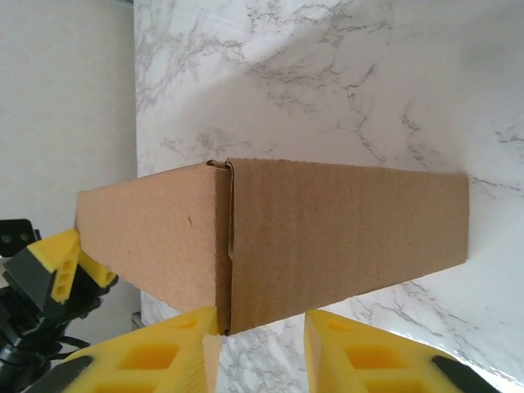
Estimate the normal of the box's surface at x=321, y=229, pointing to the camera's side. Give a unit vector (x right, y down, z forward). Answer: x=0.60, y=0.05, z=-0.80
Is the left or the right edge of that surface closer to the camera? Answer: The left edge
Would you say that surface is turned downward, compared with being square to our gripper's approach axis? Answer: No
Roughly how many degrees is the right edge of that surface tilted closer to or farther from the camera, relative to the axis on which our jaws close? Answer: 38 degrees farther from the camera
